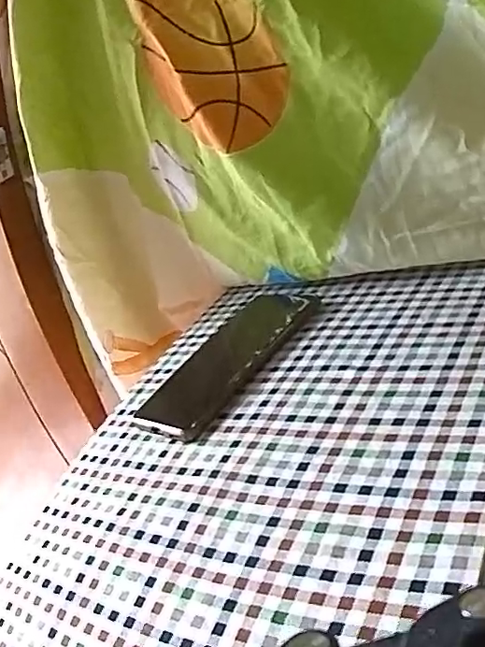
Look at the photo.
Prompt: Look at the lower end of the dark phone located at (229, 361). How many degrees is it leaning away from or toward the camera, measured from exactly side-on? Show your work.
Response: Ends: lower (152, 446); upper (311, 279)
Axis, upper to lower (right, down, forward): [-0.63, 0.55, -0.56]
Result: 32° toward.

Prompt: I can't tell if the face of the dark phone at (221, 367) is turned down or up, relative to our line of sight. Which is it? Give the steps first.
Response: Normal (right, down, forward): [-0.38, -0.84, -0.39]
Result: Up.

